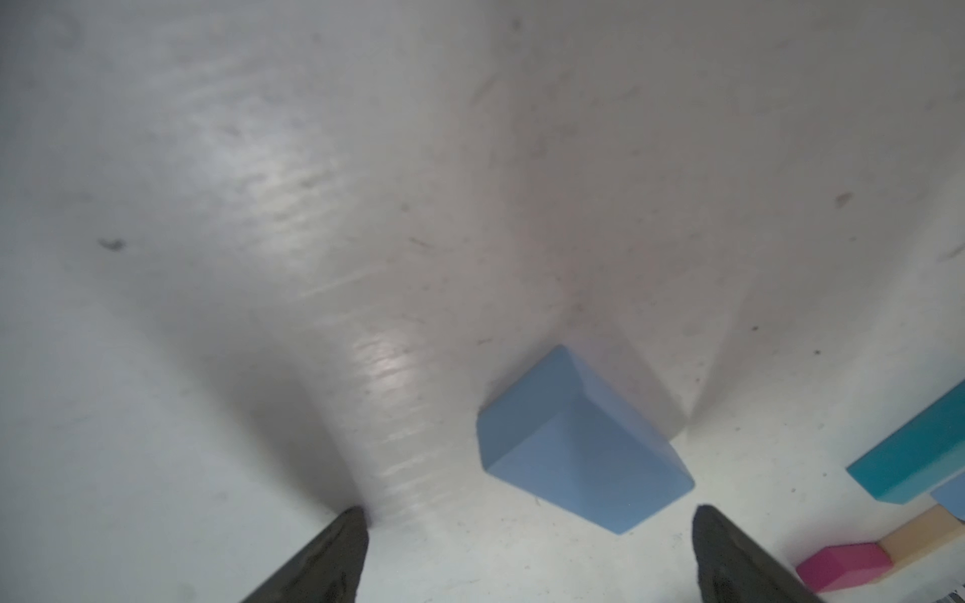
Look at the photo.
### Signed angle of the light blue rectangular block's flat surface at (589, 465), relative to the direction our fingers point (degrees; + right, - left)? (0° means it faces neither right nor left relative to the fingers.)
12

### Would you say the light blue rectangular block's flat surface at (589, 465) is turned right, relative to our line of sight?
Yes.

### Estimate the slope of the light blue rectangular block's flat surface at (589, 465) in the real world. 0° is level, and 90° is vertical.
2°.

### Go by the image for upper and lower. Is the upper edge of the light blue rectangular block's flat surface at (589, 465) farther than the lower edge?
No.

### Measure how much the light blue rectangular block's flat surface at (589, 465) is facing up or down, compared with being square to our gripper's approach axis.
7° down.

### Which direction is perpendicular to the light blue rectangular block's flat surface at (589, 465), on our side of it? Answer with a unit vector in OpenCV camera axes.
x=0.16, y=0.51, z=-0.84

